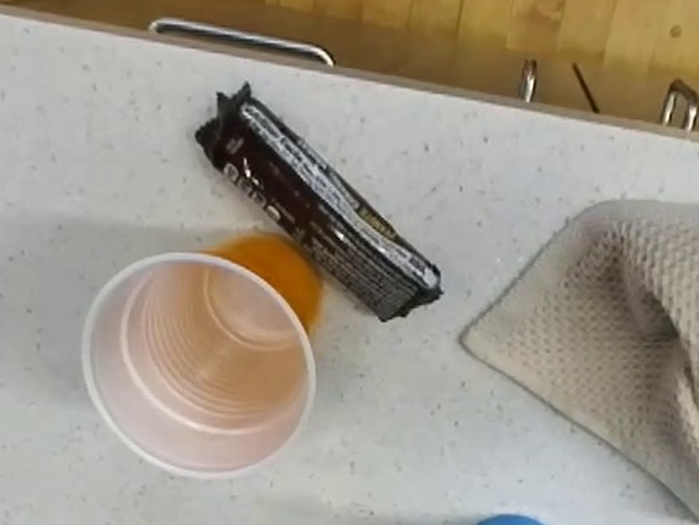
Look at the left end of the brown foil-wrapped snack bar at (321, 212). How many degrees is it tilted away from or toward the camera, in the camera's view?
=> 1 deg toward the camera
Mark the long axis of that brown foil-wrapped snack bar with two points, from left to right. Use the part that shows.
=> (211, 104) and (423, 313)
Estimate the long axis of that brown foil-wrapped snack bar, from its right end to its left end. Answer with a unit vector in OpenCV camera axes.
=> x=-0.72, y=-0.69, z=-0.07
